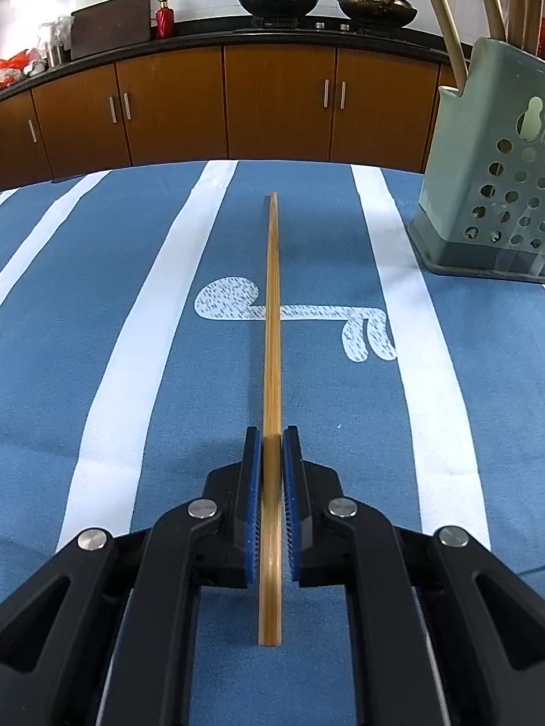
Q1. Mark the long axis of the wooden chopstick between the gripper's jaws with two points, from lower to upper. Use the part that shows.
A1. x=270, y=646 and x=273, y=191

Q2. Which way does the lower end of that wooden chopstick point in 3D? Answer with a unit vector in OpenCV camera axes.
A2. (-0.01, 0.78, -0.62)

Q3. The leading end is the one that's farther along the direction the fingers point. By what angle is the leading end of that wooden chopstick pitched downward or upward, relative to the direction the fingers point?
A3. Upward by 34 degrees

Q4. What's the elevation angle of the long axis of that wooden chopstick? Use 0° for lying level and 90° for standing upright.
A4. 2 degrees

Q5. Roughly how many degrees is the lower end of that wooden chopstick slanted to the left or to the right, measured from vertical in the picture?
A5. 0 degrees

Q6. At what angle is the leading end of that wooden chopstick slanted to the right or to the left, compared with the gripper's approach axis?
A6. To the right by 1 degree

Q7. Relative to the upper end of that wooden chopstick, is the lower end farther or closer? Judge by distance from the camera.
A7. Closer

